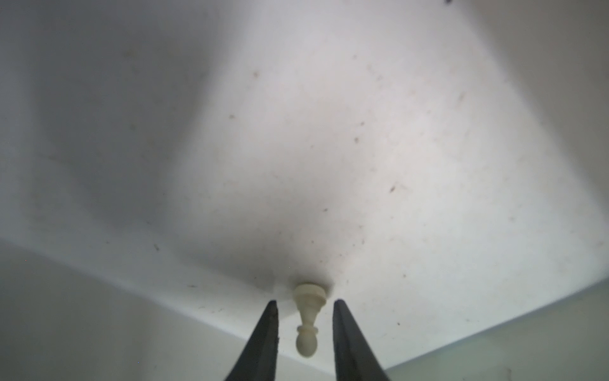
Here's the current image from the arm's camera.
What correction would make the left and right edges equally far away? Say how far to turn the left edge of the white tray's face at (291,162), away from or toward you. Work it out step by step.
Normal (right, down, forward): (-0.05, 0.55, -0.83)
Result: Turn it toward me by 7°
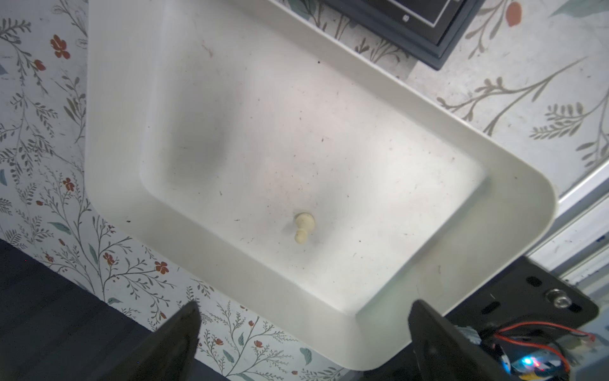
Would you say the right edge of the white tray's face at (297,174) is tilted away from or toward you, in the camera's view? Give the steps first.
Normal (right, down, forward): (-0.20, 0.38, -0.90)
Result: Toward
